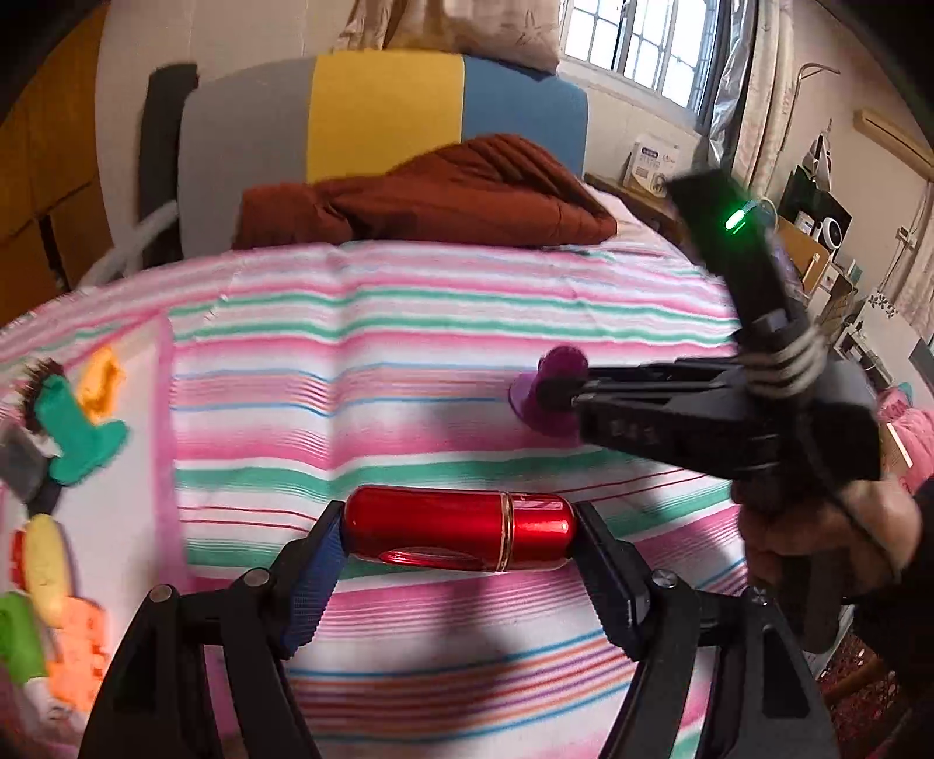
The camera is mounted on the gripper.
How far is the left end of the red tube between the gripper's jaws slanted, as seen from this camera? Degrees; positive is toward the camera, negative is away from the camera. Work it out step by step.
Ends: left (343, 519); right (575, 535)
Axis, right to left (right, down, forward): (-1.00, -0.07, 0.01)
Result: 0
